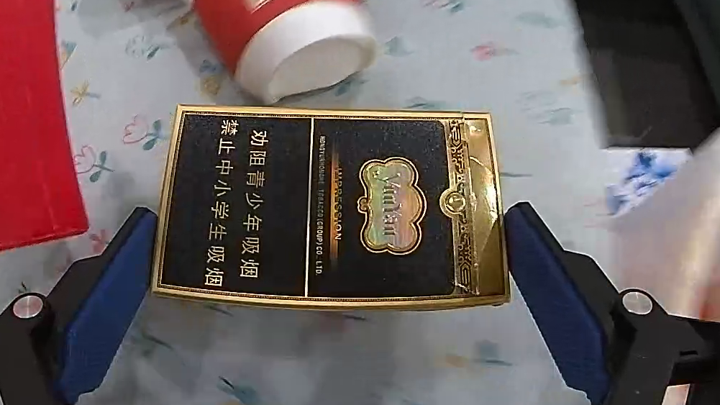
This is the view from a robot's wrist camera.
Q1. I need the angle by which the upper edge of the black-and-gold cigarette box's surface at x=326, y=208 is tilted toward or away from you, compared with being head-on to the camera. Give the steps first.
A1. Normal (right, down, forward): (0.03, -0.30, -0.95)
Result: Away by 16°.

